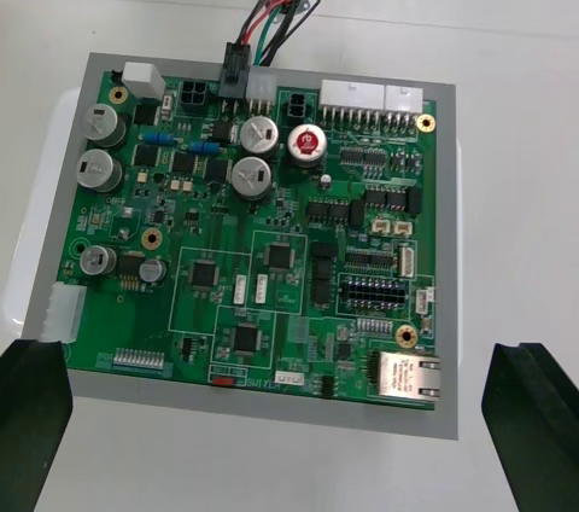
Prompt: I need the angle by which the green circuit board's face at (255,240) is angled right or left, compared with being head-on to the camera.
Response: left by 4 degrees

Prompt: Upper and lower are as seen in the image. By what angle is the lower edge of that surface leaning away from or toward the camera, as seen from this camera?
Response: toward the camera by 4 degrees

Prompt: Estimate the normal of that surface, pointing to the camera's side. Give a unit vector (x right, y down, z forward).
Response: [0.00, -0.04, -1.00]

